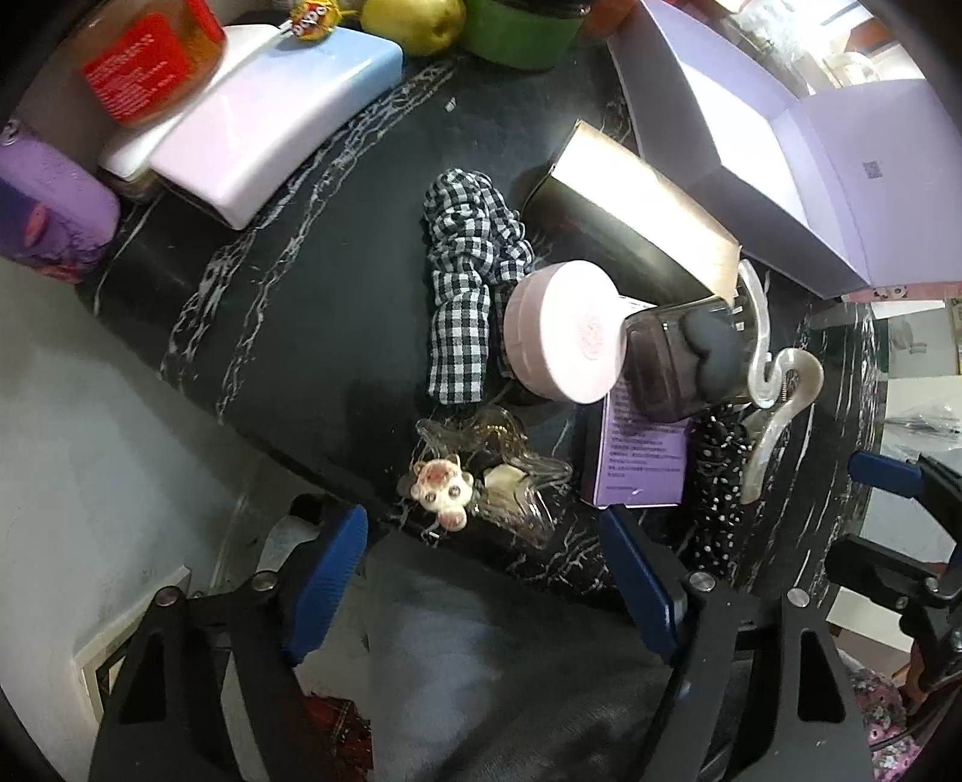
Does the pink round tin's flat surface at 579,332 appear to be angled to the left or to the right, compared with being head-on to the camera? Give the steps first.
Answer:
Normal (right, down, forward): [0.46, 0.06, -0.89]
Result: Right.
